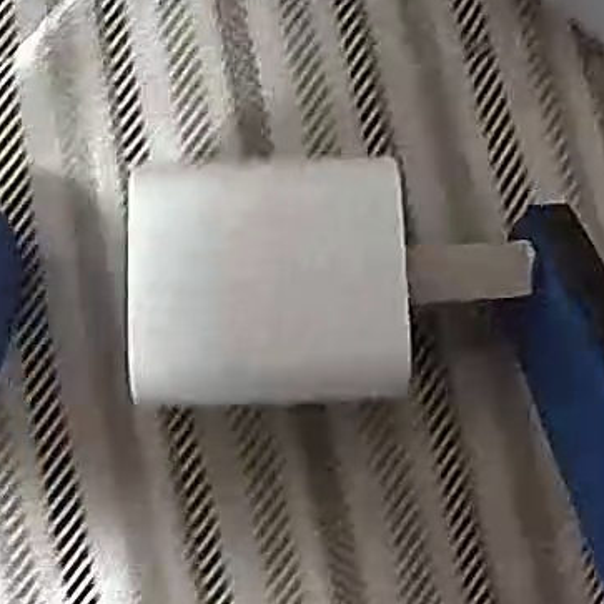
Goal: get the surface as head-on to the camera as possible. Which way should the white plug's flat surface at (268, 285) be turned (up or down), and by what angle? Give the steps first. Normal (right, down, forward): x=-0.02, y=0.02, z=-1.00
Result: 0°
